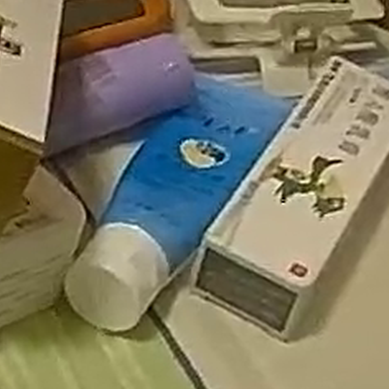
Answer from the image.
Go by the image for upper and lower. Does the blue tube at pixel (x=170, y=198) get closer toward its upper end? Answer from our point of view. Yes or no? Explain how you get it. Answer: Ends: upper (x=251, y=76); lower (x=88, y=320)
Axis, lower to upper (right, down, forward): [0.31, -0.47, 0.83]
Result: no
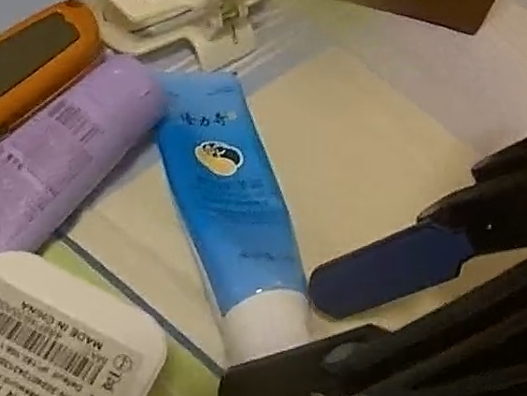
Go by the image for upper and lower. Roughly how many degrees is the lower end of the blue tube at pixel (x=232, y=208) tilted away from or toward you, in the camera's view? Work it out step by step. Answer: Ends: lower (x=275, y=352); upper (x=182, y=67)
Axis, upper to lower (right, down, forward): [0.28, 0.74, -0.61]
Result: toward by 40 deg
